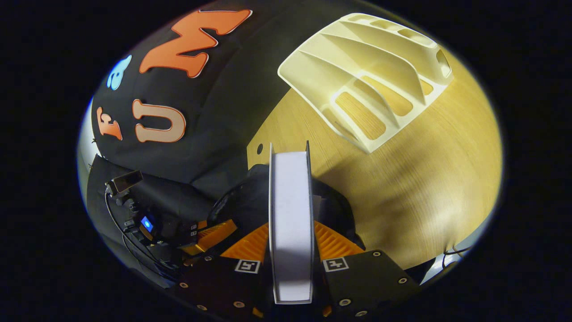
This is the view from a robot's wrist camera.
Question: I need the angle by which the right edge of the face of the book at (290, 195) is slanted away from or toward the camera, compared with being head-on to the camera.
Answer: Toward by 4 degrees.

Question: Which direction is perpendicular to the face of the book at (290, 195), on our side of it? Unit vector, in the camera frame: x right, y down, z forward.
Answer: [-0.09, -0.38, -0.92]

